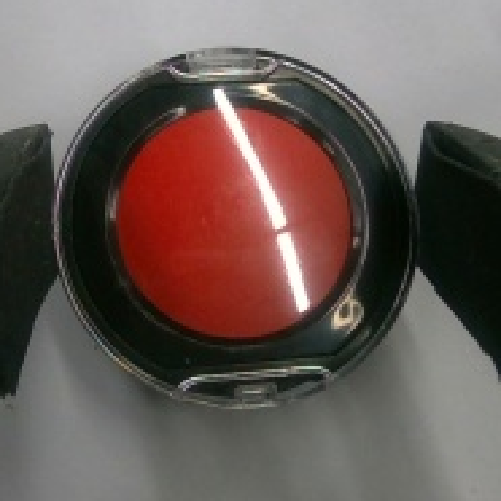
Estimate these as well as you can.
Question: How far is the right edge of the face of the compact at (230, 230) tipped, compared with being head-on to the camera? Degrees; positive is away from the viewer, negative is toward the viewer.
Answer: 3

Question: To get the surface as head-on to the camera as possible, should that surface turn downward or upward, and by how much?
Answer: Turn it down by 7 degrees.

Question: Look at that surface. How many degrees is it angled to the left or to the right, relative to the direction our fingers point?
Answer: Left by 1 degree.

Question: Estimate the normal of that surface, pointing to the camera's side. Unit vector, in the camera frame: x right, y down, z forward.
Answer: [0.09, -0.09, -0.99]

